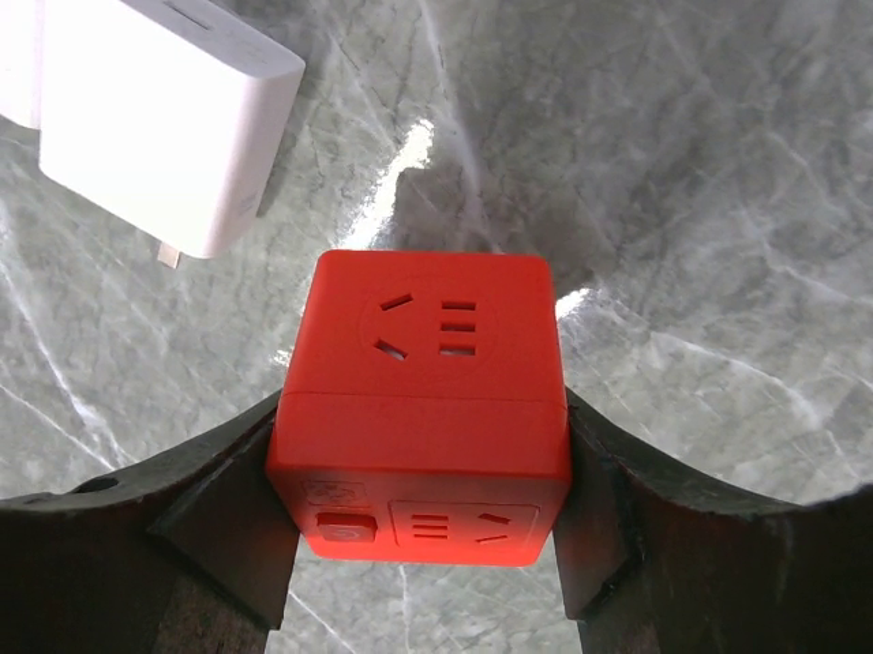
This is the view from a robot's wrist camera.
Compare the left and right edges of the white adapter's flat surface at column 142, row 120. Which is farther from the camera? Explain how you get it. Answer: Normal (right, down, forward): x=-0.20, y=0.56, z=-0.81
Result: Left
